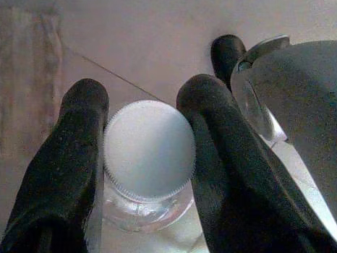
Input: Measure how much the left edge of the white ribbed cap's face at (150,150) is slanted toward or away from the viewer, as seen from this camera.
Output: toward by 8°
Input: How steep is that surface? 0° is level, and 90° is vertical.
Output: 37°
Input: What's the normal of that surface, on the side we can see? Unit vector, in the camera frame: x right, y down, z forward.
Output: [0.20, -0.20, -0.96]
